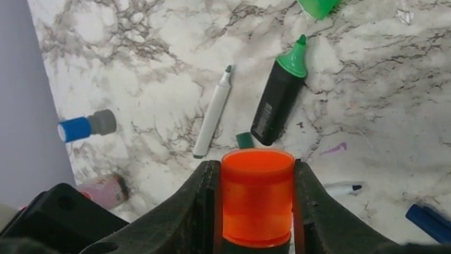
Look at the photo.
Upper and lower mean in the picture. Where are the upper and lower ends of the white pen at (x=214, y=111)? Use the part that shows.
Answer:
(x=231, y=65) and (x=197, y=158)
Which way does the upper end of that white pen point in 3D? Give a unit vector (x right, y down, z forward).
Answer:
(0.29, -0.74, -0.61)
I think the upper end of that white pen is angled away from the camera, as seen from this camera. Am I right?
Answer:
no
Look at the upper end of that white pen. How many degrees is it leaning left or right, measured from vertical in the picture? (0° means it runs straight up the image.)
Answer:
right by 20°
